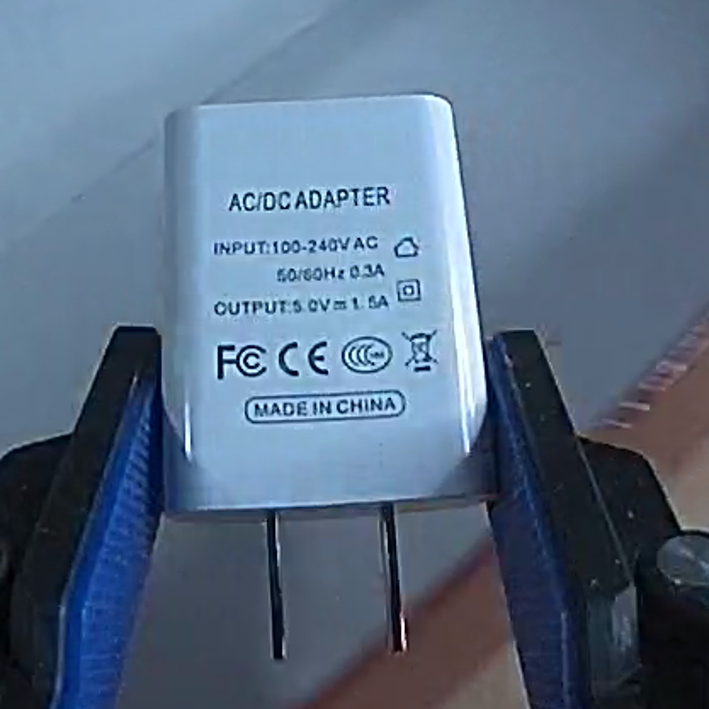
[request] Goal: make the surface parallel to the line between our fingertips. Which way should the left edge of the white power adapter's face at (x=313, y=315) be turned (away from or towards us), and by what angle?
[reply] turn it towards us by 2 deg
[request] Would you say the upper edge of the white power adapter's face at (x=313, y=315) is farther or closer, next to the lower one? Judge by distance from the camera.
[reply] farther
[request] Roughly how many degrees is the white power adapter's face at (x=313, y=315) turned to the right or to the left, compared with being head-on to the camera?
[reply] left by 2 deg
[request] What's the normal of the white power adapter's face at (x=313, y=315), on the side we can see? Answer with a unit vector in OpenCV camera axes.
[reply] [0.01, -0.30, -0.95]
